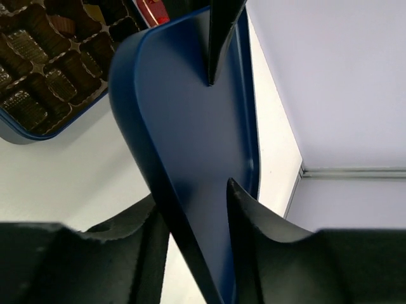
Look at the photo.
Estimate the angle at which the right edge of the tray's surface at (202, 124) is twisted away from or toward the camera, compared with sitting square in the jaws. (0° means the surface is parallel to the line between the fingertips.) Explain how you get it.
Normal (right, down, forward): x=0.94, y=-0.01, z=-0.35
Line between the fingertips: x=1.00, y=0.01, z=0.00
Result: 70° away

